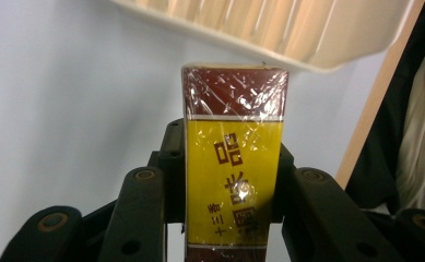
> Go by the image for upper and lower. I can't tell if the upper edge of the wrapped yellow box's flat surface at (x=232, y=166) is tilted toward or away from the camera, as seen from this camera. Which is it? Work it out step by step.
Normal (right, down, forward): x=0.08, y=0.20, z=-0.98
Result: Toward the camera
